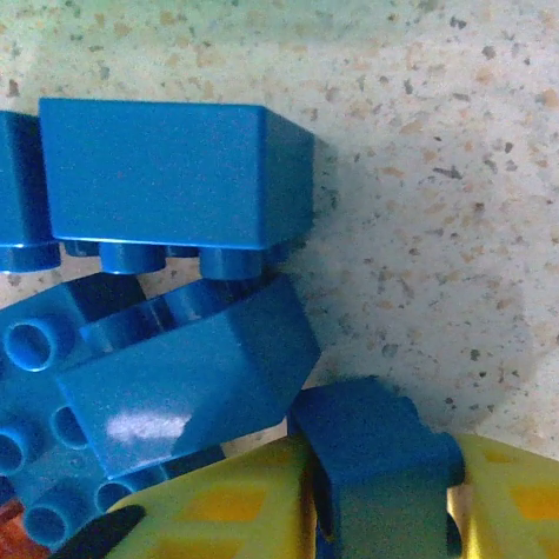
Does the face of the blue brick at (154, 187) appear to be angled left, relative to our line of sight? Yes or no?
yes
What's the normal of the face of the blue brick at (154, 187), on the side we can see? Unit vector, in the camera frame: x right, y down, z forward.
(-0.26, 0.20, -0.94)
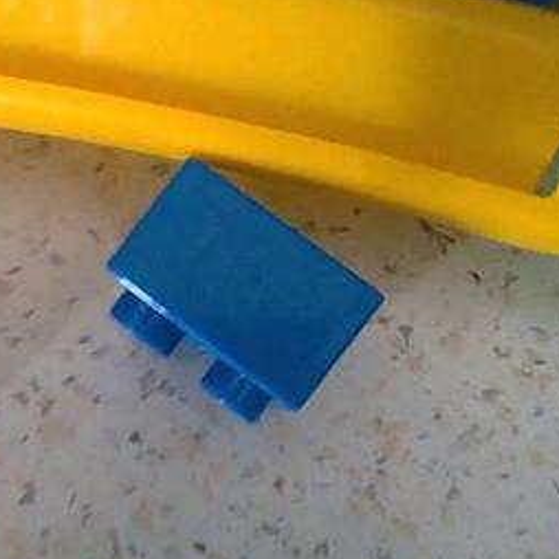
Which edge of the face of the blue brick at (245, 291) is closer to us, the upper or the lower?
the lower edge
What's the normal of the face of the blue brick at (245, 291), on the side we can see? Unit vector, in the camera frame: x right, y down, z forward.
(0.08, -0.15, -0.98)
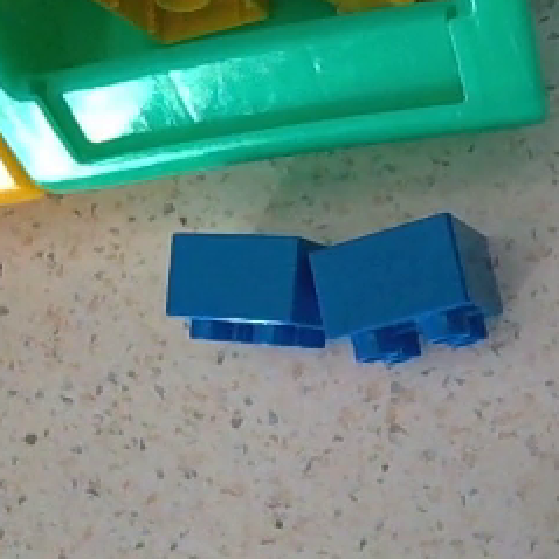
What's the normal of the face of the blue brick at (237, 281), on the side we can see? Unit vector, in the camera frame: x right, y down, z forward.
(-0.44, -0.13, -0.89)
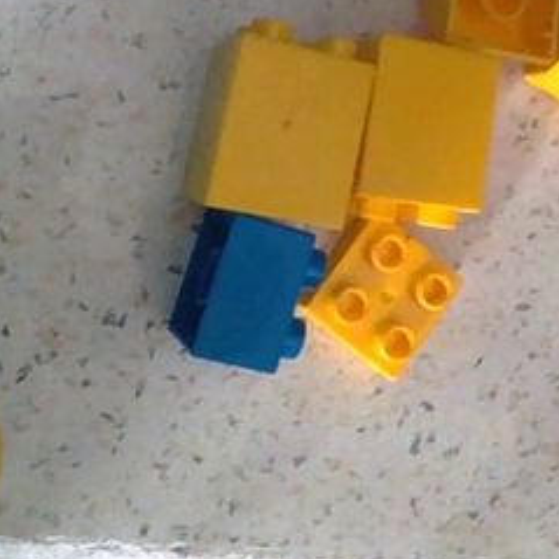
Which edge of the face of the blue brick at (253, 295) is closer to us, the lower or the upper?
the upper edge
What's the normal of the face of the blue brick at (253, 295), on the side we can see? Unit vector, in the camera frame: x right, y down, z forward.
(0.23, 0.14, -0.96)
